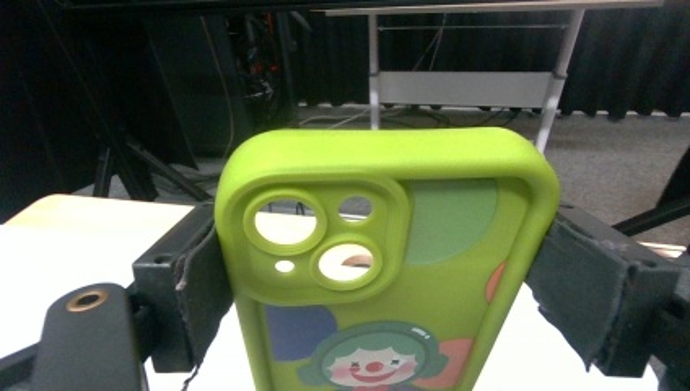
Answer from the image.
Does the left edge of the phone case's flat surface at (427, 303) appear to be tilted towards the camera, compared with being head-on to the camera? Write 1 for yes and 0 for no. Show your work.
Normal (right, down, forward): x=0.07, y=0.52, z=-0.85
Result: 1
